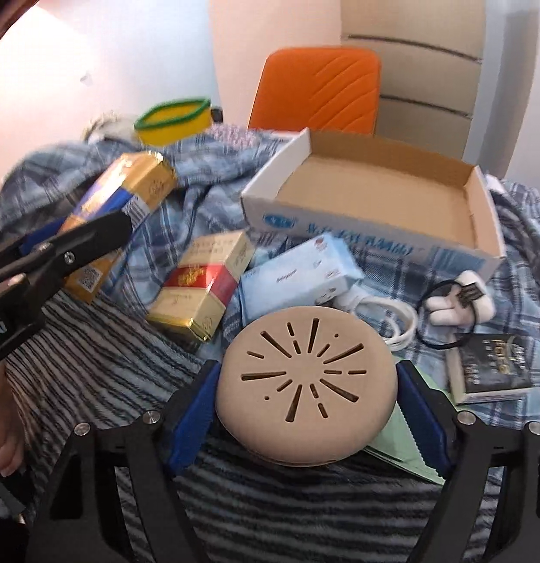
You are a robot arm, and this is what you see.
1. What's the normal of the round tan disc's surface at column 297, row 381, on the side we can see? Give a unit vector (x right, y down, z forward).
x=-0.12, y=-0.78, z=-0.61
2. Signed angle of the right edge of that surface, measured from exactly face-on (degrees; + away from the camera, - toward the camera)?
-4
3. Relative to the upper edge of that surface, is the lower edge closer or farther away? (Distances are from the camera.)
Closer.
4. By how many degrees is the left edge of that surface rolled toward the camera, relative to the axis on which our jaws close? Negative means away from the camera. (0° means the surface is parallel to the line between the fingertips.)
-2
